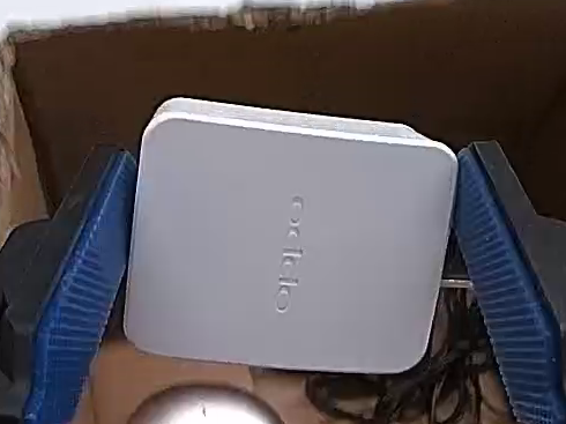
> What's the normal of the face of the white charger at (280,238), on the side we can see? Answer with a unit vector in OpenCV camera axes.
x=0.08, y=-0.13, z=-0.99
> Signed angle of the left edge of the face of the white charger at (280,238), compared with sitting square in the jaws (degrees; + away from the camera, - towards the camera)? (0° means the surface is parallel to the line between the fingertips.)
-4
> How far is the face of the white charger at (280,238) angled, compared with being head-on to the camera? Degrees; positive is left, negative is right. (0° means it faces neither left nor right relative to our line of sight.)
-4
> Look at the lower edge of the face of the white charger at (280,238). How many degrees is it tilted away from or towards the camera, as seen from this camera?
Towards the camera by 5°.
